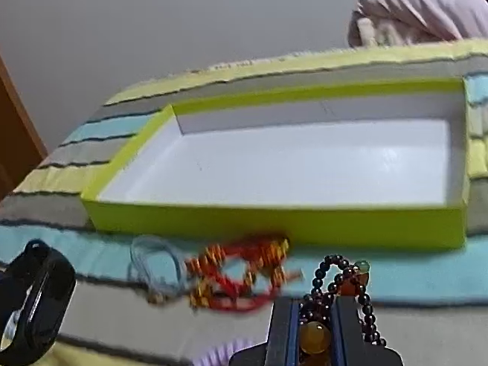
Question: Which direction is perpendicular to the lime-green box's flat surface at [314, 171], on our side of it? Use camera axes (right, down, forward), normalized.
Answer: [-0.31, -0.79, -0.53]

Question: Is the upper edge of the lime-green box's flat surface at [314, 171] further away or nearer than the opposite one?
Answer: Further away

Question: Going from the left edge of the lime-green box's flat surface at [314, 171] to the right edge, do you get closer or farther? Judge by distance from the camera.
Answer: Closer

